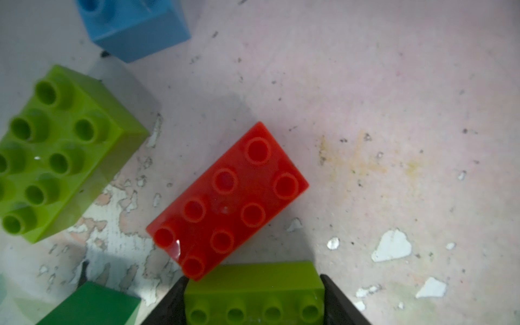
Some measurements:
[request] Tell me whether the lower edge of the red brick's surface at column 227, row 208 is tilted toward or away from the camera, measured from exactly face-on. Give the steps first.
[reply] Normal (right, down, forward): x=-0.01, y=0.10, z=-0.99
Result: away
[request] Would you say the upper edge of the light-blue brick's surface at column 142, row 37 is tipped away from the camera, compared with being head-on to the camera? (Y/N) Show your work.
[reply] Normal (right, down, forward): x=0.29, y=0.95, z=0.08
Result: N
